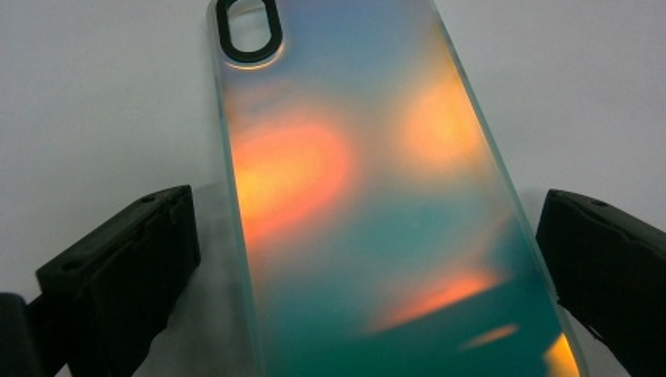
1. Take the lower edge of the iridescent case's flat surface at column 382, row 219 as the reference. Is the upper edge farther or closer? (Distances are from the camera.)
Farther
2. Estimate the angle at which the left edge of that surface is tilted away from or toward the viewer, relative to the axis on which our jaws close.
0°
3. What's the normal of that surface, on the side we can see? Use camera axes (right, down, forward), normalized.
[0.00, -0.27, -0.96]
